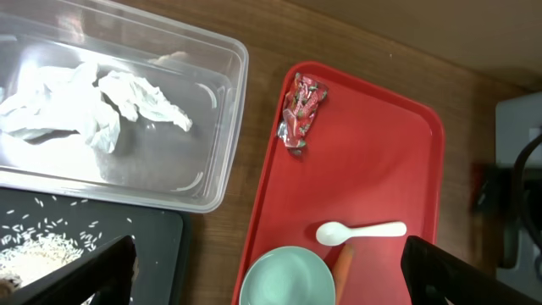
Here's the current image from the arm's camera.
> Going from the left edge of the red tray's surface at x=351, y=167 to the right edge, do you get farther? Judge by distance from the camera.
Yep.
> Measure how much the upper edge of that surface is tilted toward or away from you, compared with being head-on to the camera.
7° away from me.
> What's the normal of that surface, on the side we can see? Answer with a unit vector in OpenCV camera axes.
x=0.28, y=-0.15, z=-0.95
